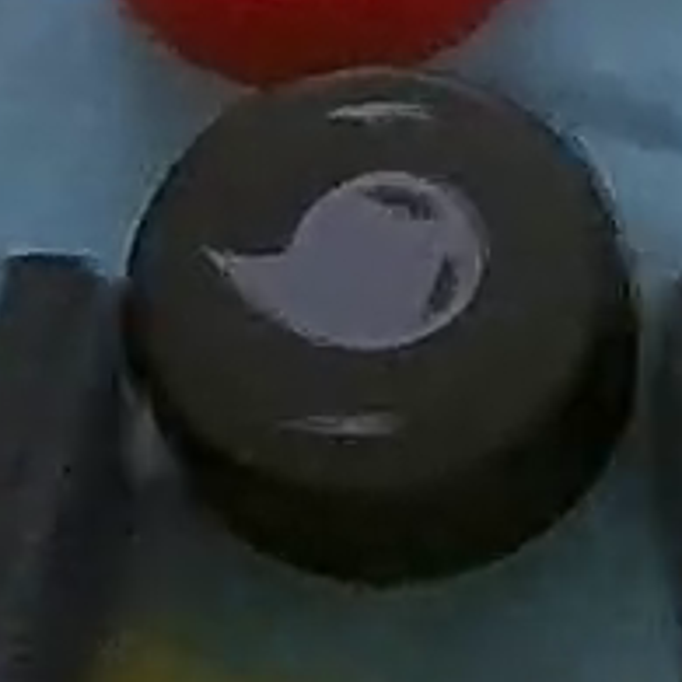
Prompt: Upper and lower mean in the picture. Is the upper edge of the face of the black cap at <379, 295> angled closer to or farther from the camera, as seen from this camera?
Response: Farther.

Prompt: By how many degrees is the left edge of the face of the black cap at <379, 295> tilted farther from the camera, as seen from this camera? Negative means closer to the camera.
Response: 7

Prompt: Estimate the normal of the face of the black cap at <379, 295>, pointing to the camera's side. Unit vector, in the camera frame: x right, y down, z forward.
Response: x=-0.13, y=-0.38, z=-0.92

